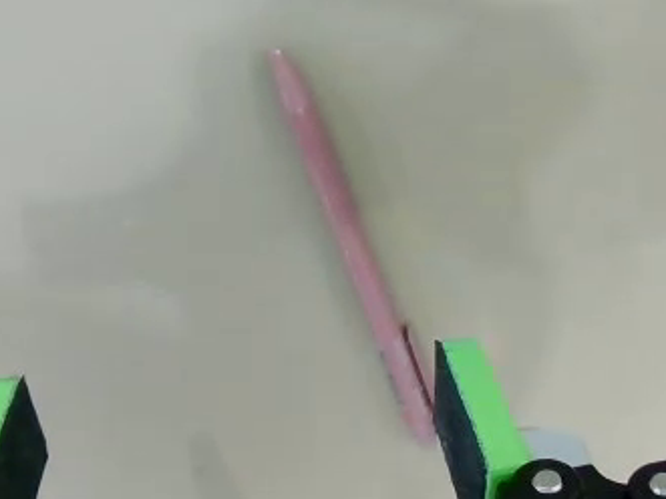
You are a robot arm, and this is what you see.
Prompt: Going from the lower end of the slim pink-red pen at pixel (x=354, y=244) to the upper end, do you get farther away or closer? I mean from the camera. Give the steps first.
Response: Ends: upper (x=272, y=50); lower (x=432, y=441)
Axis, lower to upper (right, down, forward): [-0.37, -0.87, -0.33]
Result: Closer

